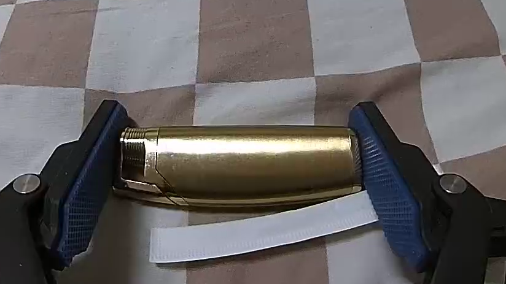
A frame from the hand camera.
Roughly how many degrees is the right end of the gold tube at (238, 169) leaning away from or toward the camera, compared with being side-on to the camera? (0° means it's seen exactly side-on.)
2 deg away from the camera
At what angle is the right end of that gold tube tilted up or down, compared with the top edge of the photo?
0 deg
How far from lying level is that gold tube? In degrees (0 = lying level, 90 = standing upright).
2 deg
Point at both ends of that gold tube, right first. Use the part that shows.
(360, 163) and (115, 165)
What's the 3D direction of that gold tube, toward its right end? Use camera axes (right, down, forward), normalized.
x=1.00, y=-0.01, z=0.07
